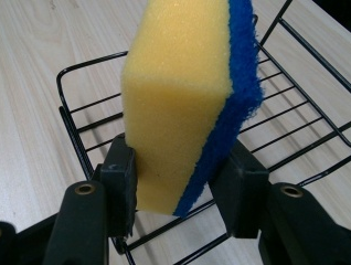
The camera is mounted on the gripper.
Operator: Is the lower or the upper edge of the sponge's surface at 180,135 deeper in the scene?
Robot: Lower
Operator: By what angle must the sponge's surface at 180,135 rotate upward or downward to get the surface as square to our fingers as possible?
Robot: Turn it up by 31°
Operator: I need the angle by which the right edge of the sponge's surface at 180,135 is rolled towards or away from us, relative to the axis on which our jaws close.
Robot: Towards by 12°
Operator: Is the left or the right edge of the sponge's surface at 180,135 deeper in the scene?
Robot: Left
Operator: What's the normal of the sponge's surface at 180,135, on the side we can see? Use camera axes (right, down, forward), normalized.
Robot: [-0.13, 0.74, -0.66]
